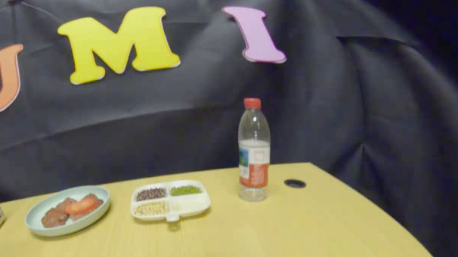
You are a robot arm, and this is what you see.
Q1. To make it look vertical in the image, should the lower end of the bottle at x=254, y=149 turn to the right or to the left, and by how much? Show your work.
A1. Ends: lower x=252, y=201; upper x=252, y=98
Result: 0°

